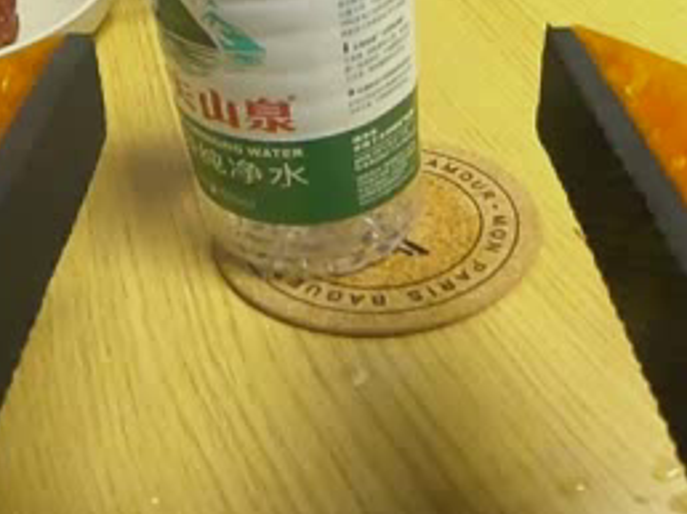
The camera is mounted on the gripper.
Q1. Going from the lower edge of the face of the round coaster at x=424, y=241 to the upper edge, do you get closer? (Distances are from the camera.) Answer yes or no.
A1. no

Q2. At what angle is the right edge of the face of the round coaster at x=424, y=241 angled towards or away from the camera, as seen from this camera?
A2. 4 degrees away

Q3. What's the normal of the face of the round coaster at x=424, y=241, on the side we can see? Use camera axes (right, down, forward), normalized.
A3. (0.01, -0.51, -0.86)

